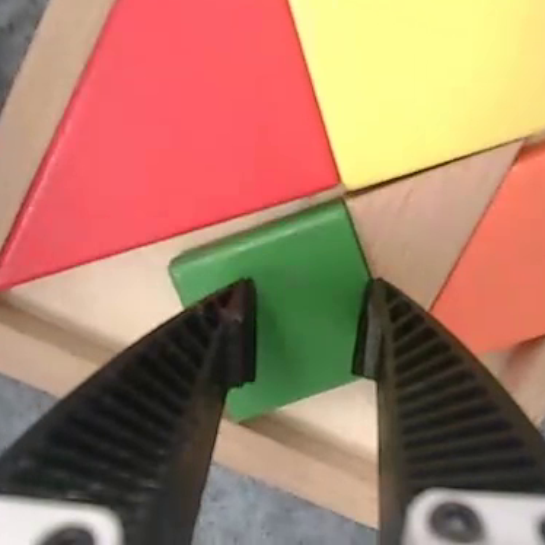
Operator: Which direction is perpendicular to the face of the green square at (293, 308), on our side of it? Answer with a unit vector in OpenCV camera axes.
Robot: [-0.02, 0.37, -0.93]
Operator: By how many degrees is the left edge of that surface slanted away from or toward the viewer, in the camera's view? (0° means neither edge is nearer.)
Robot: 0°
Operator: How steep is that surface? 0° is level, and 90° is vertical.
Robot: 2°
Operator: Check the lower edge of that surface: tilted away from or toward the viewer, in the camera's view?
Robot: away
